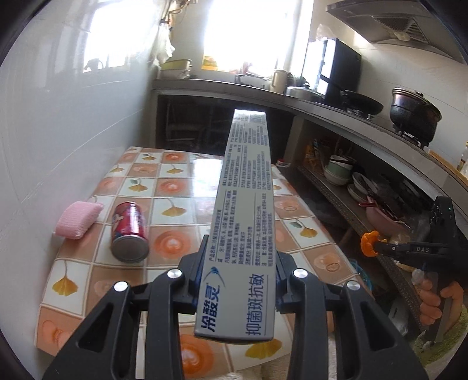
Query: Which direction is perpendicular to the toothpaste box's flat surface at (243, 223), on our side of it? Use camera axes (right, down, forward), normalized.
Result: (0.01, -0.68, -0.73)
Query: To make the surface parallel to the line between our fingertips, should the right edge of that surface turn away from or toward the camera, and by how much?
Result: 0 deg
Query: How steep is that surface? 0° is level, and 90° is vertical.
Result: 18 deg
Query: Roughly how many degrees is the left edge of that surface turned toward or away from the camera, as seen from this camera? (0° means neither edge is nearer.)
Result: Toward by 3 deg
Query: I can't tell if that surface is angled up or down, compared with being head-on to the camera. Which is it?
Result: Up
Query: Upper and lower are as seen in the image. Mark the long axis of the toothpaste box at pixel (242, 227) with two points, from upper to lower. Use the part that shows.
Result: (250, 111) and (230, 342)
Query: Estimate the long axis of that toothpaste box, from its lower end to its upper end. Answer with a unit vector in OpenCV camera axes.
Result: (0.10, -0.73, 0.68)
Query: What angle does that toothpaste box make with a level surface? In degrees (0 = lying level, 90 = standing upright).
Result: 16 deg
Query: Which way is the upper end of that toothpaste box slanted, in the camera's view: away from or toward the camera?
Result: Away
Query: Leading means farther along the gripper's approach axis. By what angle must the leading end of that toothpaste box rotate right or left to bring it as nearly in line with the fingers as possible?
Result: Turn it left by 7 deg
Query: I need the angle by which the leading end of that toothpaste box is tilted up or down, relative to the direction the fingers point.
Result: Up by 34 deg
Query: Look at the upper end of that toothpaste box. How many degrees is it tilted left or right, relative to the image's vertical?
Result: Right by 5 deg
